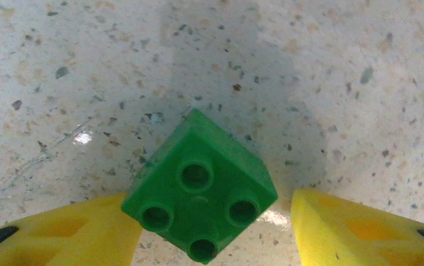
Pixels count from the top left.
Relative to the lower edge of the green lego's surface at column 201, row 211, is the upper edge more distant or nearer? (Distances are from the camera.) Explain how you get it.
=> Normal (right, down, forward): [-0.01, 0.36, -0.93]
Result: Nearer
